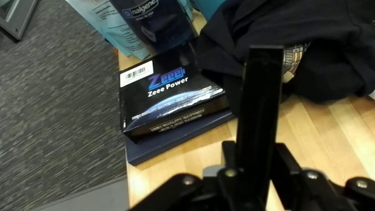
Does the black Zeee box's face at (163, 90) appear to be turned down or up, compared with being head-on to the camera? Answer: up
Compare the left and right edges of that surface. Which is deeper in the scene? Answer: left
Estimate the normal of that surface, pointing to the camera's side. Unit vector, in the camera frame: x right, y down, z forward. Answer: x=-0.42, y=-0.55, z=-0.72
